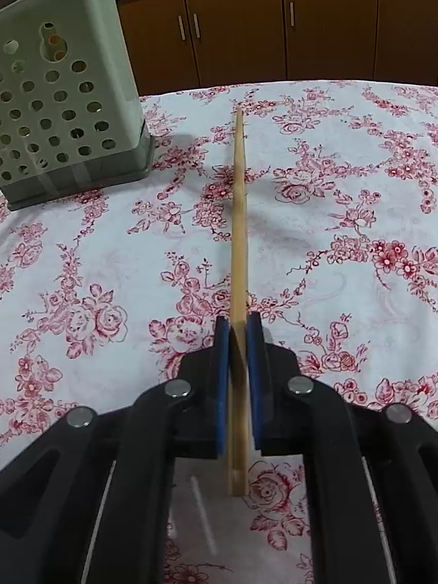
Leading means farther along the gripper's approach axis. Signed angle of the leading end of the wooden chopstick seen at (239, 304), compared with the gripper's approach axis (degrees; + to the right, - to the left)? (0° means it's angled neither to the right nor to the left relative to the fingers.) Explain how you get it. Ends: upper (239, 109); lower (238, 496)
Axis, lower to upper (right, down, forward): [0.04, -0.86, 0.51]
Fingers: [0.05, -0.38, 0.92]
Result: 0
